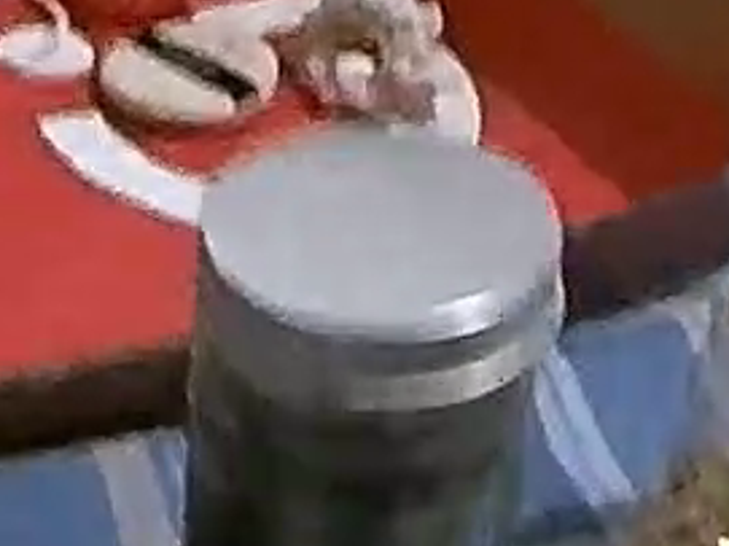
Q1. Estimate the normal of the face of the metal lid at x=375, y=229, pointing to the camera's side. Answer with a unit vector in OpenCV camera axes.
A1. [0.04, -0.79, -0.61]

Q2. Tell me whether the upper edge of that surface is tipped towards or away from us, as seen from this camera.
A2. Away from us

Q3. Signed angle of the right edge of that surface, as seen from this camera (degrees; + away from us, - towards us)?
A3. 4

